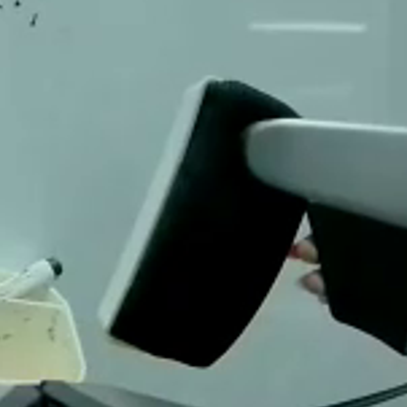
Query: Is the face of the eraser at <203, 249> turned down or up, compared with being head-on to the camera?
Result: down
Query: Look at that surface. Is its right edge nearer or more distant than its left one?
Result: more distant
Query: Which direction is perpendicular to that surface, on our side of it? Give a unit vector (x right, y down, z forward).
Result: (0.36, 0.15, -0.92)
